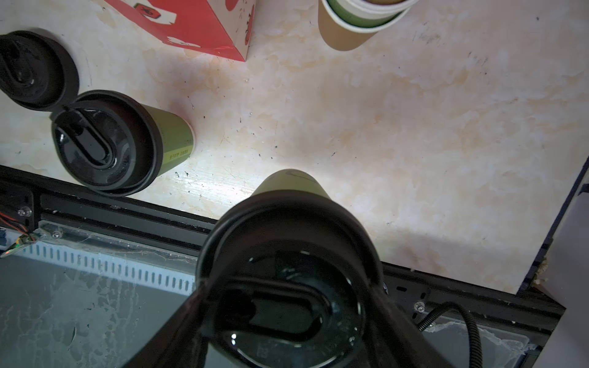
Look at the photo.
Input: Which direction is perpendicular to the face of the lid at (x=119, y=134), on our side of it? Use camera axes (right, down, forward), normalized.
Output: (0.02, 0.26, -0.97)
